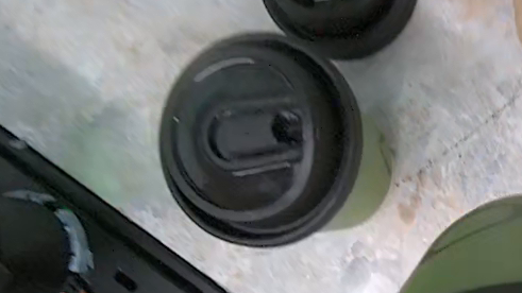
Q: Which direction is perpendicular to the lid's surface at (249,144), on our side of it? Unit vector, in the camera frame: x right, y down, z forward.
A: [-0.46, -0.12, -0.88]
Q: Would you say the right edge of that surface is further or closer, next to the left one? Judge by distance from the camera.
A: Closer.
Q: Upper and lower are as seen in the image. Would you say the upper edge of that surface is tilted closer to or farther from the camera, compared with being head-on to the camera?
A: Farther.
